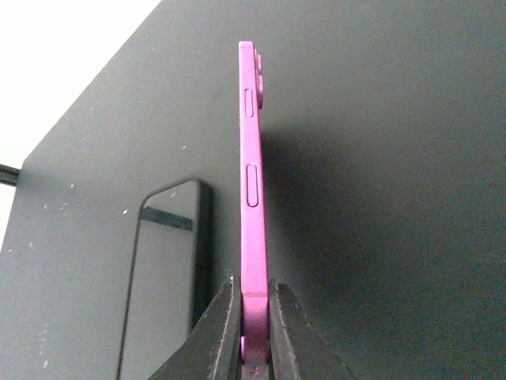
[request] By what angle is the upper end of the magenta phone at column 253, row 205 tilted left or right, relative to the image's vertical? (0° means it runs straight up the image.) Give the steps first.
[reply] Ends: upper column 249, row 41; lower column 257, row 376
Result: 1° left.
